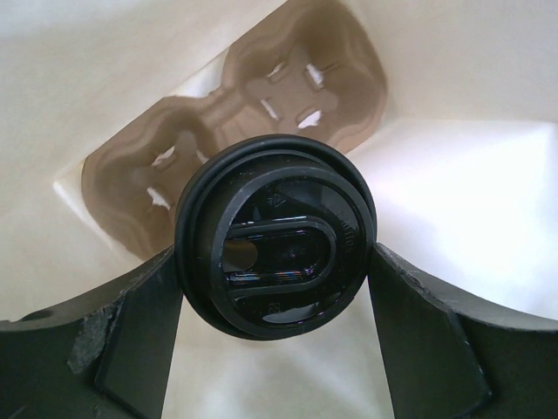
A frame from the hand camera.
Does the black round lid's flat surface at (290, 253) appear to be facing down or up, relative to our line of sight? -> down
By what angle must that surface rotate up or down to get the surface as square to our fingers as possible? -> turn it down by 44°
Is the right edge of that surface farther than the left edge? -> yes
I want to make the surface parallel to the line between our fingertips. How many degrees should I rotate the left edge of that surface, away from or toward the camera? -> turn it away from the camera by 12°
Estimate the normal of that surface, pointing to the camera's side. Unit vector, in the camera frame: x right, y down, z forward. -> [0.20, 0.11, -0.97]
